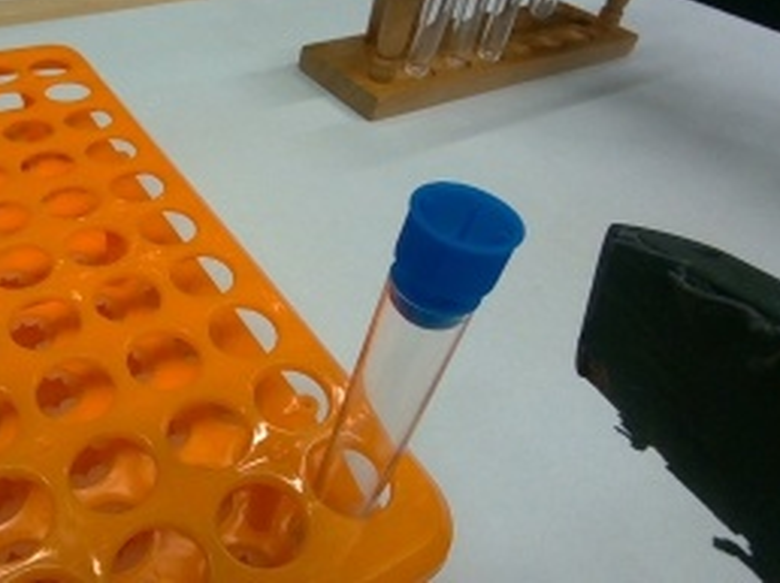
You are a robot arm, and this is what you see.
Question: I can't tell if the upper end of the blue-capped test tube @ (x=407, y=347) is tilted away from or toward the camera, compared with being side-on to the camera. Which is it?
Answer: Toward.

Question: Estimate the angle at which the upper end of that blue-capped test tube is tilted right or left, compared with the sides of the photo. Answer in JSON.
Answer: {"direction": "right", "degrees": 24}

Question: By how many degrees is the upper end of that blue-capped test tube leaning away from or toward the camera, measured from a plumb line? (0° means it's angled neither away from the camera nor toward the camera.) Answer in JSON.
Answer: {"direction": "away", "degrees": 3}

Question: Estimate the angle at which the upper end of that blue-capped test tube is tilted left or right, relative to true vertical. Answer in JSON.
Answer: {"direction": "right", "degrees": 1}

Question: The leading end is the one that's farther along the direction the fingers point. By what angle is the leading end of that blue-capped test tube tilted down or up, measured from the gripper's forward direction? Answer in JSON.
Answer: {"direction": "down", "degrees": 70}

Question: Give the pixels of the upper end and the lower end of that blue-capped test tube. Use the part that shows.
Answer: (x=478, y=189) and (x=334, y=508)

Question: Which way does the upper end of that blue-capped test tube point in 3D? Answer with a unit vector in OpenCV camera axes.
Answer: x=0.29, y=-0.73, z=-0.62

